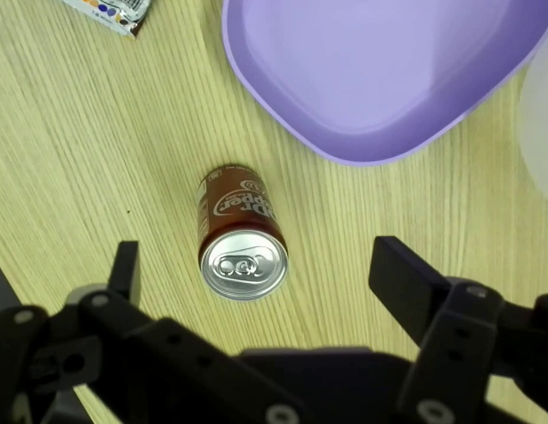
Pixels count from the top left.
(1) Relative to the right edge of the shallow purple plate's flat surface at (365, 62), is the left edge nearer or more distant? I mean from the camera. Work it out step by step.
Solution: Normal (right, down, forward): (0.16, 0.47, -0.87)
Result: Nearer
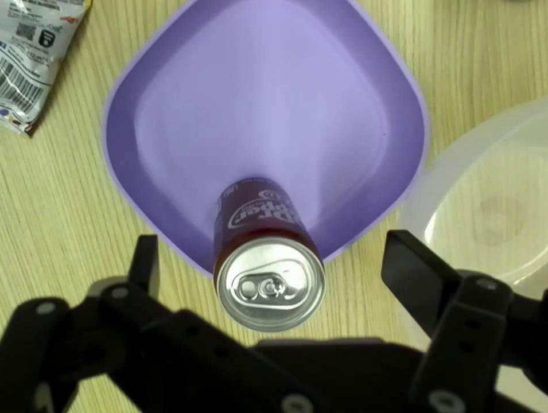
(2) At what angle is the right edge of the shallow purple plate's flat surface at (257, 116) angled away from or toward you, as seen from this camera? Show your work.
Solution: Normal (right, down, forward): (0.13, 0.31, -0.94)
Result: Away by 6°
